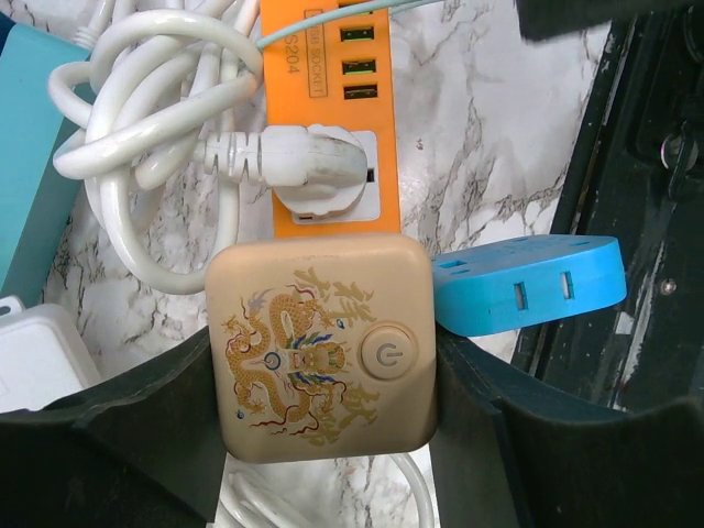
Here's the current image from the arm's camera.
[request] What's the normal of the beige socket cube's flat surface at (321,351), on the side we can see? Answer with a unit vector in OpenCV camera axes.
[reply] [0.04, 0.09, -1.00]
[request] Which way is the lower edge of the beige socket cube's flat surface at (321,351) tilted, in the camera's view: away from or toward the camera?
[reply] Away.
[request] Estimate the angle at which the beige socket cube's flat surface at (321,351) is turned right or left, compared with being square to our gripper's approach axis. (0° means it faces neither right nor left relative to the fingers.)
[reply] Right by 4 degrees.
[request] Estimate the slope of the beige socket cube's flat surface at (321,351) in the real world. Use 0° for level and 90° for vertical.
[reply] 8 degrees.
